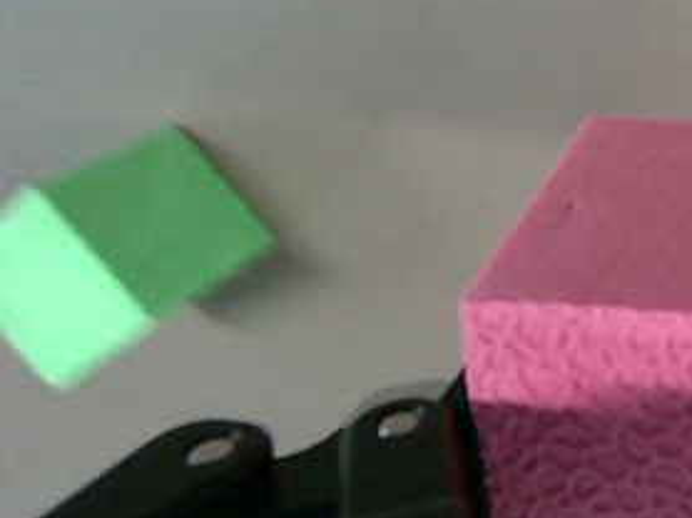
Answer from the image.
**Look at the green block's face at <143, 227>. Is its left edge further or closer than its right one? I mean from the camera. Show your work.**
Normal (right, down, forward): x=0.52, y=-0.42, z=-0.74
Result: closer

